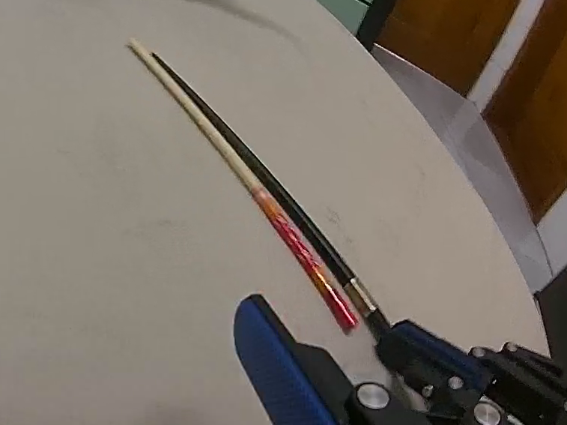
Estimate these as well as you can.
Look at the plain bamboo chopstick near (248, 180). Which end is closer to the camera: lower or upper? Lower.
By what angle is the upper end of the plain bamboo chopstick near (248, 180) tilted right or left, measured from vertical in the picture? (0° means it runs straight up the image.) Left by 38 deg.
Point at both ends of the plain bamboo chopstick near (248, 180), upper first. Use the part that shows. (130, 40) and (353, 328)
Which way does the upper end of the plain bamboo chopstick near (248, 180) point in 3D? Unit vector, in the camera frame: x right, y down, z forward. (-0.58, -0.74, 0.33)
